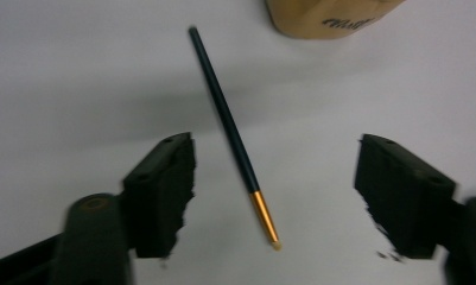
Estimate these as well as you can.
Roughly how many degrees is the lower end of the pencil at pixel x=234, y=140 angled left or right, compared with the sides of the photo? right by 21°
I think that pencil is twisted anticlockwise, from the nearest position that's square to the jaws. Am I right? yep
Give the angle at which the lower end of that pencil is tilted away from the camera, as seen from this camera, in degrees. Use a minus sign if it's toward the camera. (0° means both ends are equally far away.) 4
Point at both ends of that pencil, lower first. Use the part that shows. x=277, y=250 and x=191, y=27
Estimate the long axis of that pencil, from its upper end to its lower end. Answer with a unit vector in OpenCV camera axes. x=0.36, y=0.93, z=0.07
